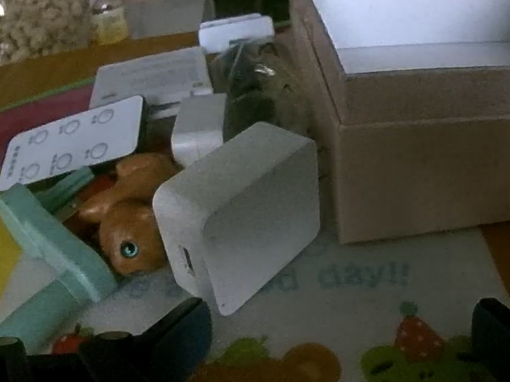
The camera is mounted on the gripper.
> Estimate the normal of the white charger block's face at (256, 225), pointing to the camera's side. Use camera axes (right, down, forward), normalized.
(0.71, 0.34, -0.62)
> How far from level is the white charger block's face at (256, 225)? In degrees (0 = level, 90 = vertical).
88 deg
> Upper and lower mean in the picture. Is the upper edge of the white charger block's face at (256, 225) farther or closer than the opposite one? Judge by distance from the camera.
closer
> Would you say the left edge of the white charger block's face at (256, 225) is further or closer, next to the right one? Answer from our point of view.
closer
